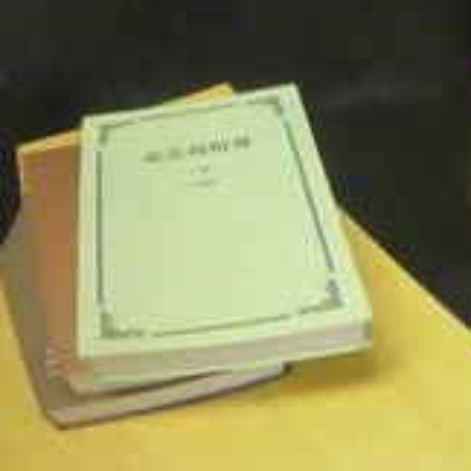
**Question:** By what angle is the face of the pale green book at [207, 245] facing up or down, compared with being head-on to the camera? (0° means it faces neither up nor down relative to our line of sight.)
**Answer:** Up by 36 deg.

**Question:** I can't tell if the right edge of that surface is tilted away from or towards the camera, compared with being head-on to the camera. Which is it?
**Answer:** Towards.

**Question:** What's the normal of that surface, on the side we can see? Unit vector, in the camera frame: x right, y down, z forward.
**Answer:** [-0.18, -0.58, -0.80]

